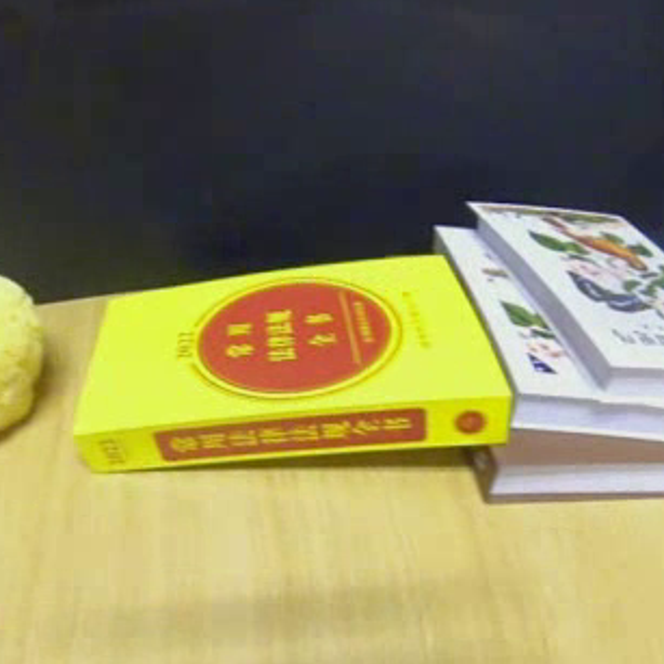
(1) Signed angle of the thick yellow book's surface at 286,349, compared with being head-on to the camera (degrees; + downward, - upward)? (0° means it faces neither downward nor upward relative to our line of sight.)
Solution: -53
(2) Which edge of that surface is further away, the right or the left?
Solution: left
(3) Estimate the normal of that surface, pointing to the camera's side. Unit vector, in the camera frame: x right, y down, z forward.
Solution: (-0.14, -0.80, -0.58)
